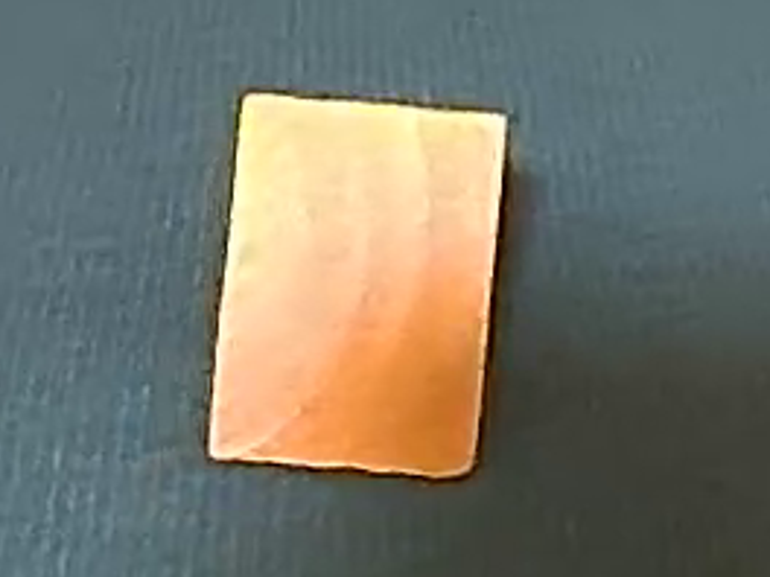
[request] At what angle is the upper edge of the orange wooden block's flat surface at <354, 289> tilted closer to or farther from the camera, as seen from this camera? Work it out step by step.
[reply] Normal (right, down, forward): [-0.01, -0.08, -1.00]
Result: Farther by 4°.
